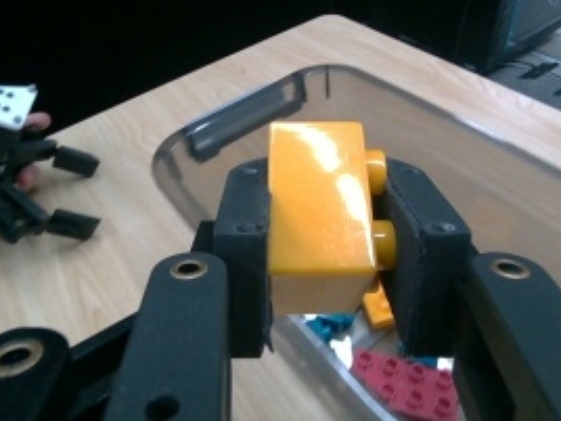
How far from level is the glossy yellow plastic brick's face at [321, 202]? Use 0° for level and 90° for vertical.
13°
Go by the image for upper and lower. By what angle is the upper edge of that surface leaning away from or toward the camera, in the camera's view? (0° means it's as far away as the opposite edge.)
away from the camera by 31°
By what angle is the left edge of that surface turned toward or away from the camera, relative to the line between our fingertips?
away from the camera by 2°
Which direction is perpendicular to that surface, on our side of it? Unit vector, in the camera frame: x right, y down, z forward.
x=-0.04, y=-0.49, z=-0.87
